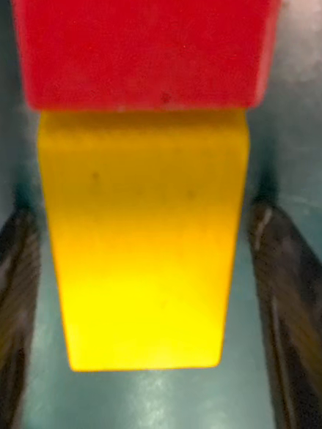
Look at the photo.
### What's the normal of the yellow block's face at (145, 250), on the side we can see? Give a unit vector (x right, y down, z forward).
x=0.09, y=0.77, z=-0.63

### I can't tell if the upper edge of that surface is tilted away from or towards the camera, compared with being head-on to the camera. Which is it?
towards the camera

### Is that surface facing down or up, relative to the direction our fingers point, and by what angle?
0 deg

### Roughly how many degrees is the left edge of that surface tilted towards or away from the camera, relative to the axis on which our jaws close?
3 deg towards the camera

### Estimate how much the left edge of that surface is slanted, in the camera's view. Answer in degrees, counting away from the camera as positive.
-6

